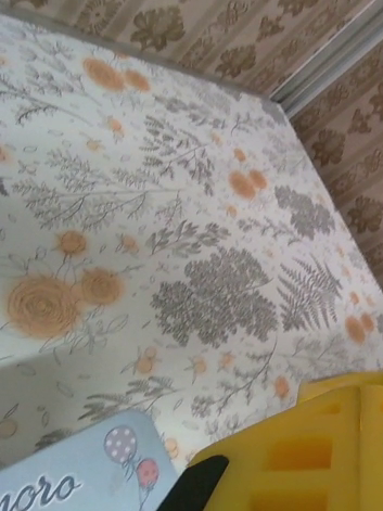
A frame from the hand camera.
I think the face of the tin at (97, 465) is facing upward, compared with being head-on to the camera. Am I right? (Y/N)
Y

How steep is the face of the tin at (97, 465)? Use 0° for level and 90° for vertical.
0 degrees.

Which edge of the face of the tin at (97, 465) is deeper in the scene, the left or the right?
The right edge.

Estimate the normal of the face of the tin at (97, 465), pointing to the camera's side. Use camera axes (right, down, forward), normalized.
x=0.57, y=-0.47, z=-0.68

